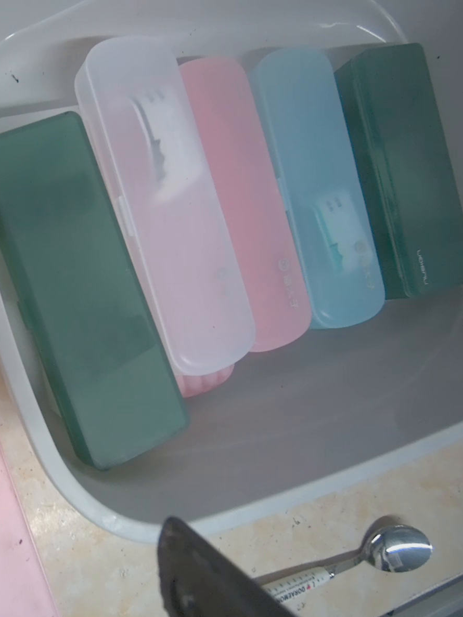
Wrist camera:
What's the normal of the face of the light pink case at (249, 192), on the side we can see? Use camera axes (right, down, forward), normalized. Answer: [0.70, -0.07, -0.71]
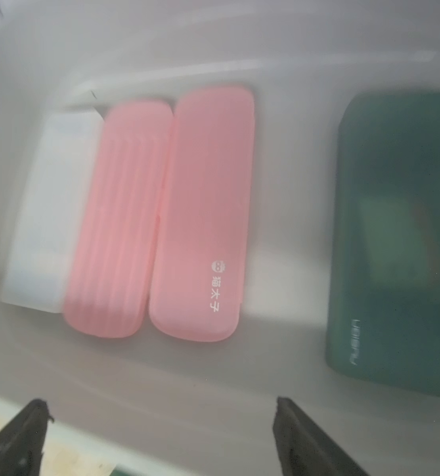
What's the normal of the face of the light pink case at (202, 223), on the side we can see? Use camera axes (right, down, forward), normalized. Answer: [-0.04, -0.23, -0.97]
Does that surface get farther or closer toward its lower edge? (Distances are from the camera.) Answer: closer
